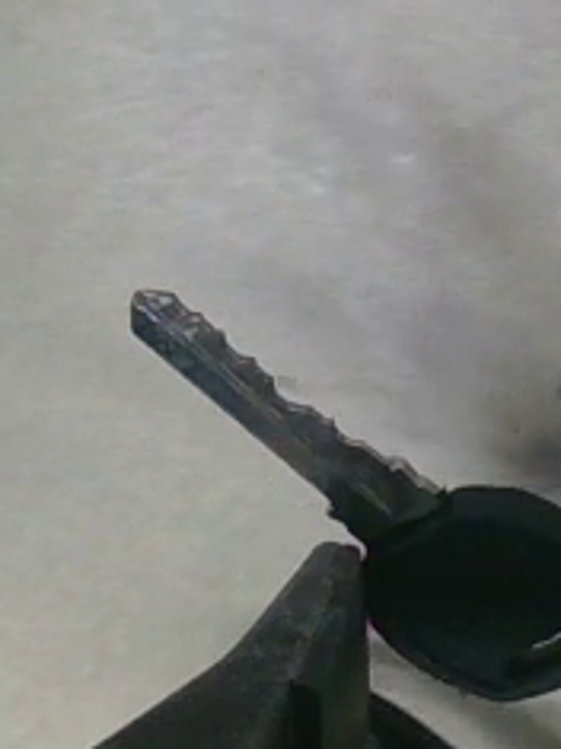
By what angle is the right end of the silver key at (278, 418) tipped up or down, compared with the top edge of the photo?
Down by 39 degrees.

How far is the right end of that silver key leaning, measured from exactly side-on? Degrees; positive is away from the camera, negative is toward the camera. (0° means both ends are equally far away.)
4

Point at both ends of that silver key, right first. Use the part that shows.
(419, 533) and (133, 300)

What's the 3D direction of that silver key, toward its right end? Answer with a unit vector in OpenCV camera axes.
(0.77, 0.64, 0.06)

